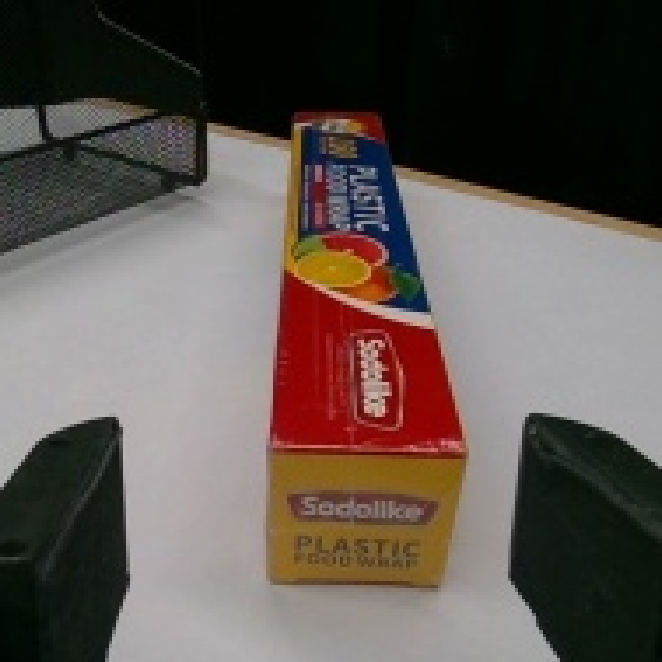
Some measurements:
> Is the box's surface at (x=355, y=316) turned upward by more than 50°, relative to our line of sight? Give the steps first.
Normal (right, down, forward): x=0.06, y=-0.86, z=-0.50
Result: yes
